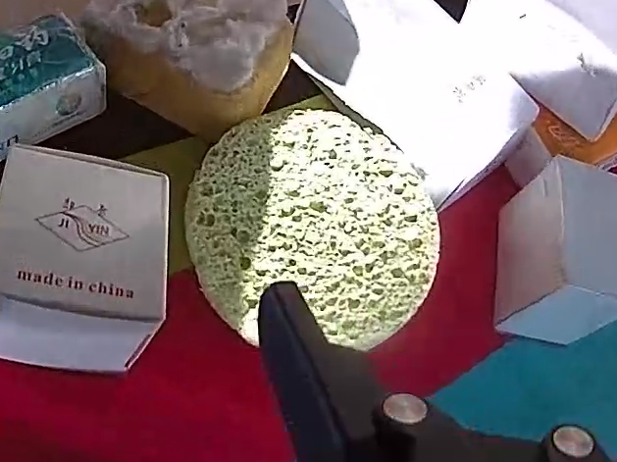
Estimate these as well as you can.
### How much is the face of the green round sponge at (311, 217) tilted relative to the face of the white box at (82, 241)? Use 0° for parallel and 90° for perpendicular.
13°

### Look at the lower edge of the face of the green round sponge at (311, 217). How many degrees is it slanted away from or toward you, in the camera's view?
toward me by 27°

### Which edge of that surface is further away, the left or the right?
the right edge

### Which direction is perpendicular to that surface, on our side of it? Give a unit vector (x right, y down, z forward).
[0.27, -0.41, -0.87]

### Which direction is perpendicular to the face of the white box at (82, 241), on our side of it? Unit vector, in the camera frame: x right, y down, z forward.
[0.45, -0.49, -0.75]

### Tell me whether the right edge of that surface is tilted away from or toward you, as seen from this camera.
away from me

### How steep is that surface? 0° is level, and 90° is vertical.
12°

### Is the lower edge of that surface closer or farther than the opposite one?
closer

